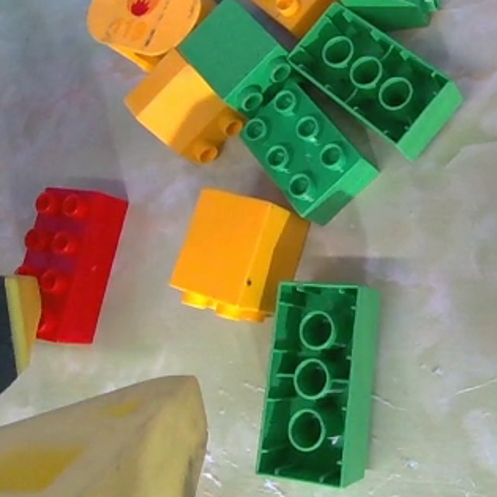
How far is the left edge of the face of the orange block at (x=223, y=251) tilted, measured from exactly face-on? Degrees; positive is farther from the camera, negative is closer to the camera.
33
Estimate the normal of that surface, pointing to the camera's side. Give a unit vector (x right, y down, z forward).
[-0.51, -0.19, -0.84]
